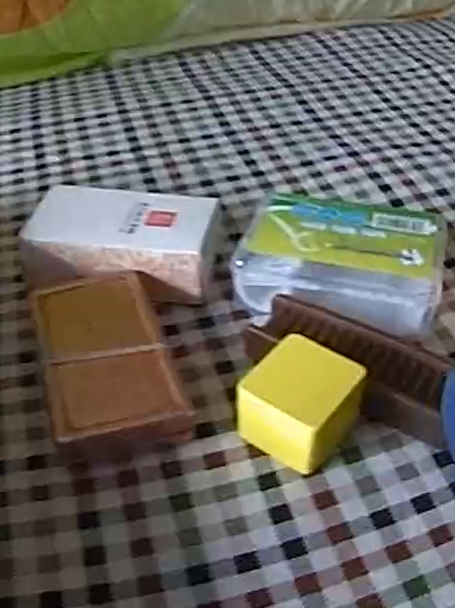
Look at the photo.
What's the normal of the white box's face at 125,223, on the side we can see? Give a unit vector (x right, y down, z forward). x=-0.02, y=-0.73, z=-0.68
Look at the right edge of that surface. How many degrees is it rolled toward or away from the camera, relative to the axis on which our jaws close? 4° toward the camera
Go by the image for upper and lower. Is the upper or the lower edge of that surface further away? the upper edge
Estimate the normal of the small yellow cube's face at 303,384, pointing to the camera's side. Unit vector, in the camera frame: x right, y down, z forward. x=-0.02, y=-0.74, z=-0.67
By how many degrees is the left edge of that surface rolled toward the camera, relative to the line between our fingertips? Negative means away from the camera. -4
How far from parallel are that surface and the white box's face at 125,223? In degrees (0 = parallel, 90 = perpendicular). 1°
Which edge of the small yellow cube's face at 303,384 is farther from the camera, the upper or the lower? the upper edge
